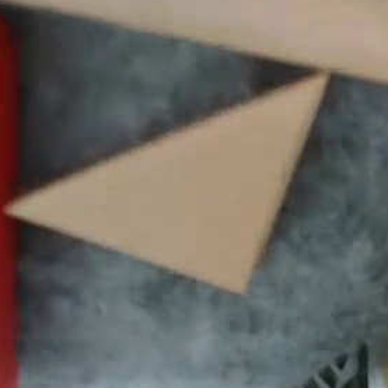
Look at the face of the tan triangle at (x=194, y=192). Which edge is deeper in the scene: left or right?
Left
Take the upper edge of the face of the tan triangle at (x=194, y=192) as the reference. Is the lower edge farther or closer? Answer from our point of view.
Farther
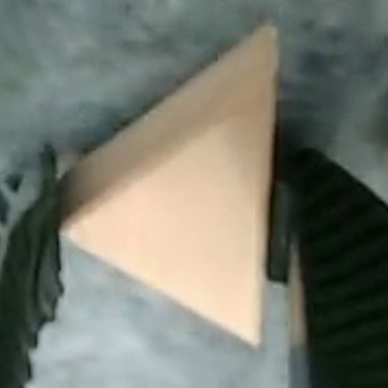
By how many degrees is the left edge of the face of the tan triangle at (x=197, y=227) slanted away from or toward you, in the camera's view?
Toward by 3 degrees
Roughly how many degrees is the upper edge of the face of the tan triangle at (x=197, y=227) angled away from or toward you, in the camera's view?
Toward by 37 degrees
